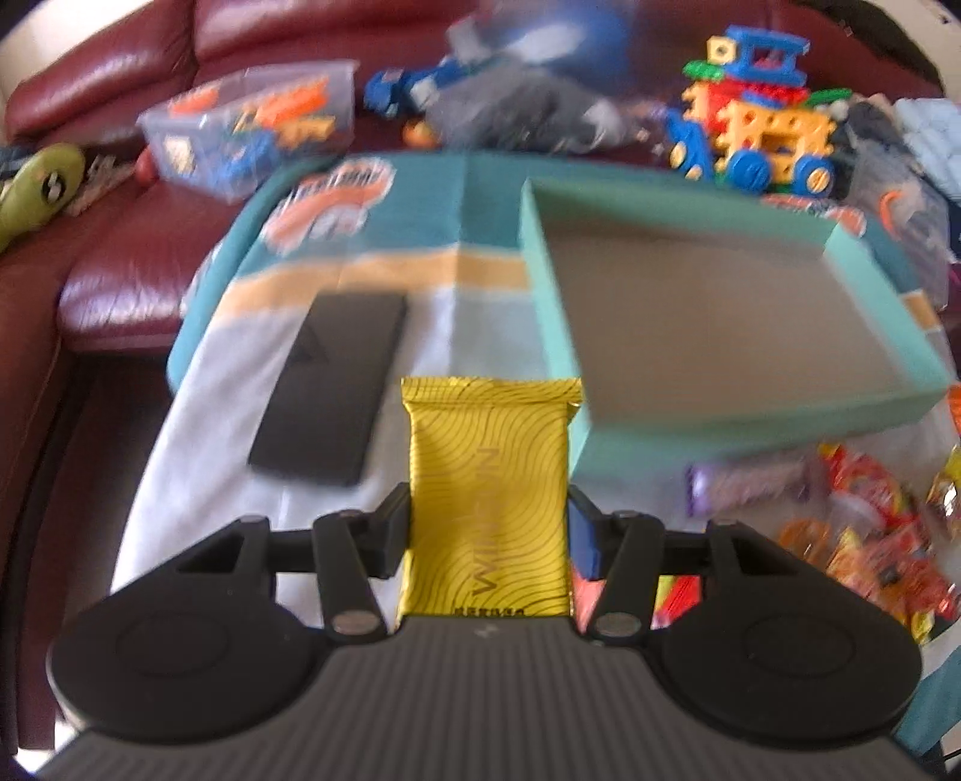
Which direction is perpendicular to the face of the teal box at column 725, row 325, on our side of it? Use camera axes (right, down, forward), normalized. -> [0.01, -0.56, -0.83]
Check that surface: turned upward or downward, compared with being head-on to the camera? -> Up.
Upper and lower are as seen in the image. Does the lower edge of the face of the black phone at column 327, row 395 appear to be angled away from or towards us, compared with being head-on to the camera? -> Towards.
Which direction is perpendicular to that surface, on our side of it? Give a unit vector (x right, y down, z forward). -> [-0.02, -0.56, -0.83]
